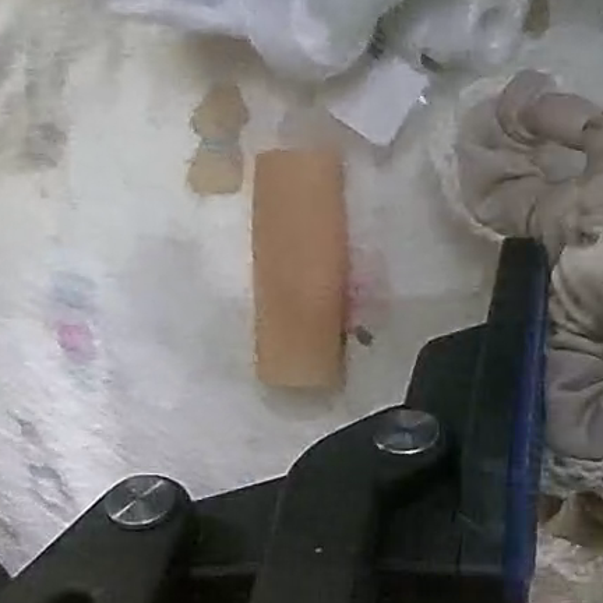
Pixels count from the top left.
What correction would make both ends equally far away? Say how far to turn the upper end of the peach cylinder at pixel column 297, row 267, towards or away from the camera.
turn it 3 degrees towards the camera
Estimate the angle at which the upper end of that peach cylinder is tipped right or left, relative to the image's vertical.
1 degree left
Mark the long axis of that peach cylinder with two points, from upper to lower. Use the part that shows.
column 298, row 141 and column 301, row 392
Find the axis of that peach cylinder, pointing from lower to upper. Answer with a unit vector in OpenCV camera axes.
[0.00, -1.00, 0.01]
